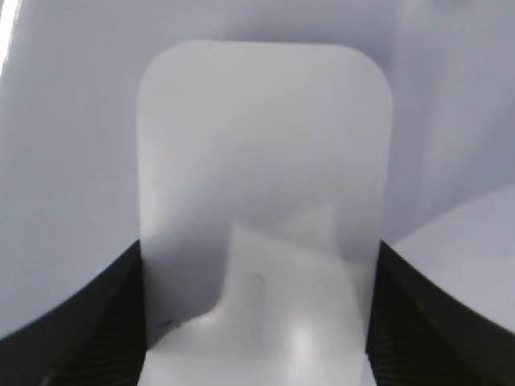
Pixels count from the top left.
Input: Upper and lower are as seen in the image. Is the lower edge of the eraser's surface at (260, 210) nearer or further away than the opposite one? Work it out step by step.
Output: Normal (right, down, forward): x=-0.02, y=0.26, z=-0.96
Result: Further away
